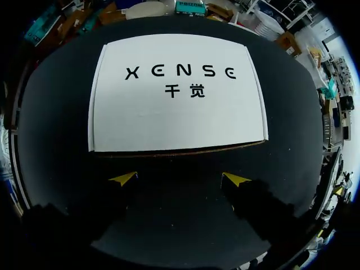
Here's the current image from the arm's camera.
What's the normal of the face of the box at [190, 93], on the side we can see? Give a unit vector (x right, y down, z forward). [0.09, -0.04, -0.99]
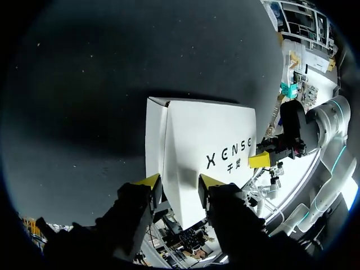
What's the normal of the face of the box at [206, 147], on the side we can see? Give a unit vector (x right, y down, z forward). [0.56, 0.13, -0.82]
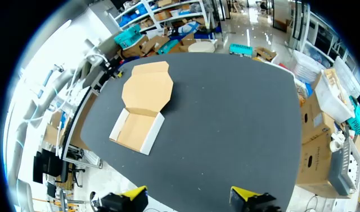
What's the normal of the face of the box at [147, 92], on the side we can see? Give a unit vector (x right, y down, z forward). [-0.44, -0.11, -0.89]
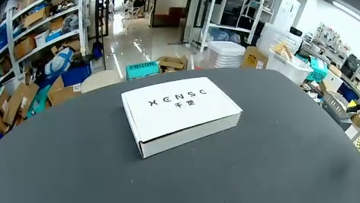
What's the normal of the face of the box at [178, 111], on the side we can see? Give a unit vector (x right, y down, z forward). [0.08, -0.78, -0.61]
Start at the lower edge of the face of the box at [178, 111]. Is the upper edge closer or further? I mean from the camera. further
